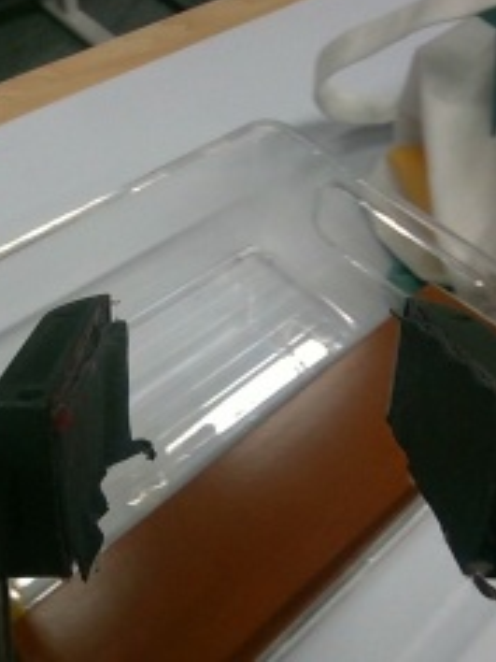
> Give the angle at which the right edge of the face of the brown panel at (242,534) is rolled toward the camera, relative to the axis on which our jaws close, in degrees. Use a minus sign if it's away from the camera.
1
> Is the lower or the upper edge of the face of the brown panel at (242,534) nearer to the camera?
Lower
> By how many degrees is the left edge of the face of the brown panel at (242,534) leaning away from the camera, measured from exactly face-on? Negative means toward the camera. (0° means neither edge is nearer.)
-3
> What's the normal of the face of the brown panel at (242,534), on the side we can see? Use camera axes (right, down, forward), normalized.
(0.05, -0.62, -0.78)
